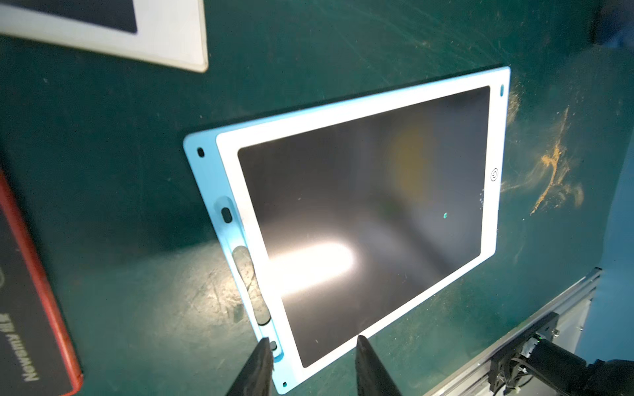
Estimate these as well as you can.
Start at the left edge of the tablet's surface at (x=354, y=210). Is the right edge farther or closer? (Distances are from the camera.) Farther
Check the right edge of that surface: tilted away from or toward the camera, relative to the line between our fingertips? Away from the camera
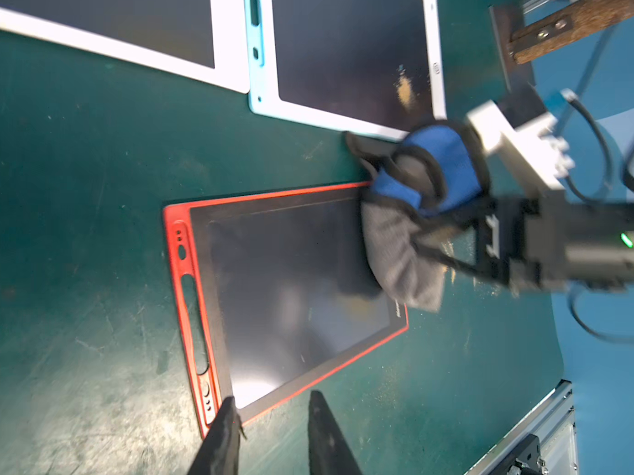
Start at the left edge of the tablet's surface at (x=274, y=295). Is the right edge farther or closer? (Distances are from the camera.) Farther
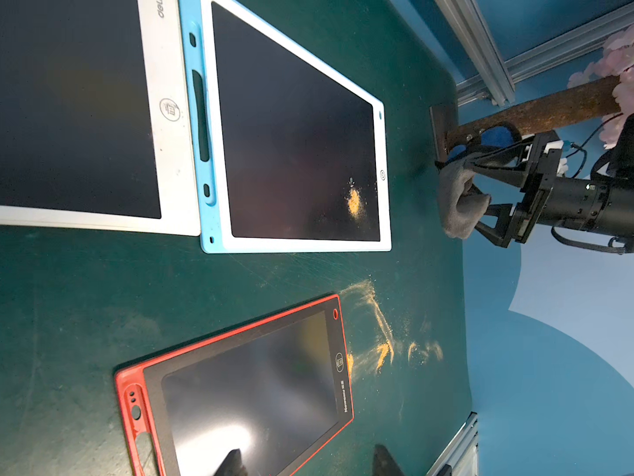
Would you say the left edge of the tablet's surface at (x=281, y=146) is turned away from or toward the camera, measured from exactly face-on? Toward the camera
